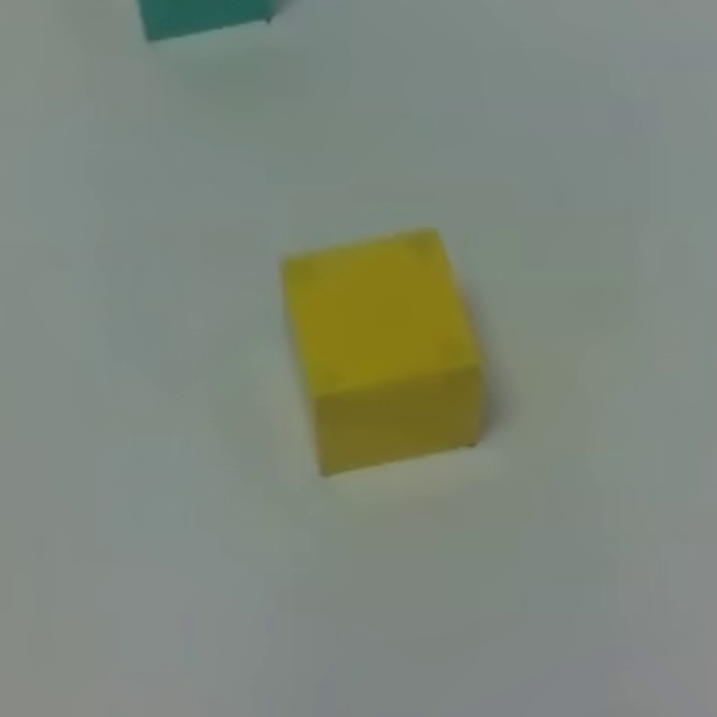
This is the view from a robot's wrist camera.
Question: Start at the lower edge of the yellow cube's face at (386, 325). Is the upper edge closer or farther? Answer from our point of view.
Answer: farther

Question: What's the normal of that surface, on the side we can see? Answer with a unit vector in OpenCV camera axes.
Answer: x=-0.05, y=-0.56, z=-0.83

